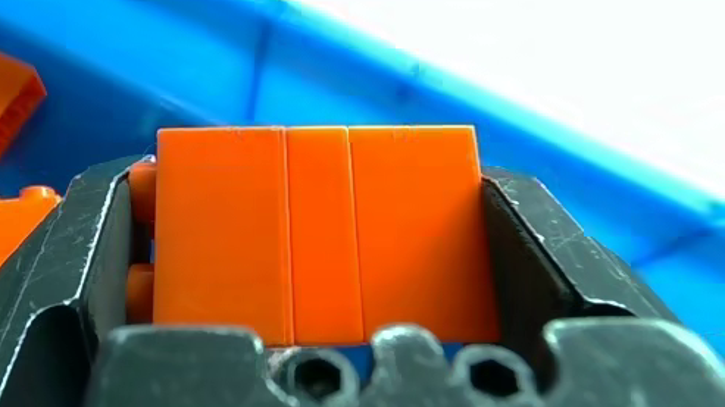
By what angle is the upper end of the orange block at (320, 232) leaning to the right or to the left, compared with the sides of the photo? 6° left
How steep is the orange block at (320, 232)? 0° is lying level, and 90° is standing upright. 6°
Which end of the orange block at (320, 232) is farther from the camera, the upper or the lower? Upper
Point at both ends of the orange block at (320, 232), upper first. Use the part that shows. (310, 126) and (331, 343)
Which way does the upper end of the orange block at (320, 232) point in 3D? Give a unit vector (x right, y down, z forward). [-0.11, -0.96, 0.26]
